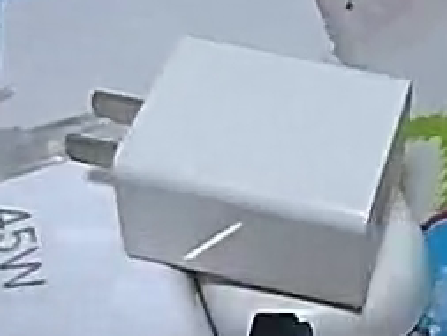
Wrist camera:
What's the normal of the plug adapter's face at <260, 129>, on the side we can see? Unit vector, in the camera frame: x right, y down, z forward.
x=-0.05, y=-0.66, z=-0.75
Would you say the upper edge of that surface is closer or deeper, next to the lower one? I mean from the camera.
Deeper.
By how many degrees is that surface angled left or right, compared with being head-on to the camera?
2° left.
